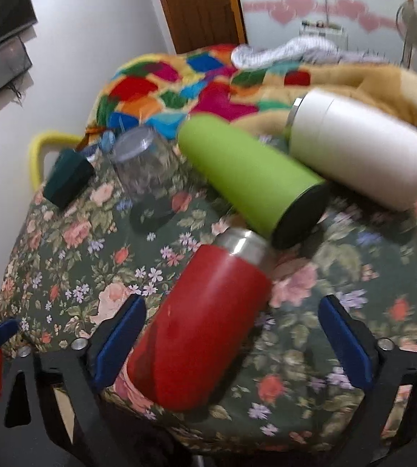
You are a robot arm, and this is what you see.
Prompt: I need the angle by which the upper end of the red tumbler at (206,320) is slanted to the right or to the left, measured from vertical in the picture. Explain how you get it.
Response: Ends: upper (254,232); lower (158,404)
Result: to the right by 29°

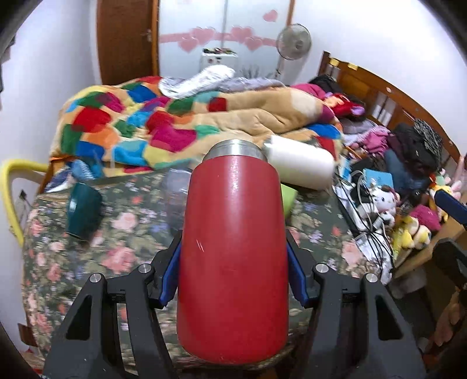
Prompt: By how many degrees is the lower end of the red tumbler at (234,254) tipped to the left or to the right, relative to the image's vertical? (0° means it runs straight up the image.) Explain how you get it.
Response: Ends: lower (230,364); upper (237,139)
Result: to the left by 2°

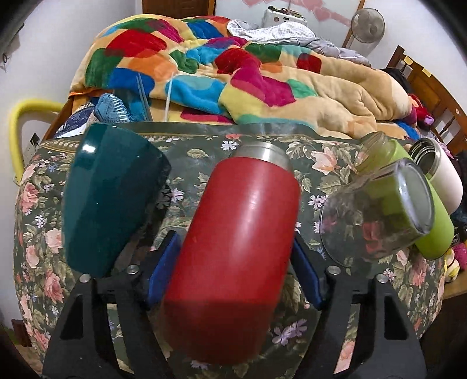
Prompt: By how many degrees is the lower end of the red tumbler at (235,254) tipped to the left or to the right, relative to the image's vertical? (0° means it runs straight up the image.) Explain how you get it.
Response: Ends: lower (193,359); upper (272,144)
Result: to the left by 20°

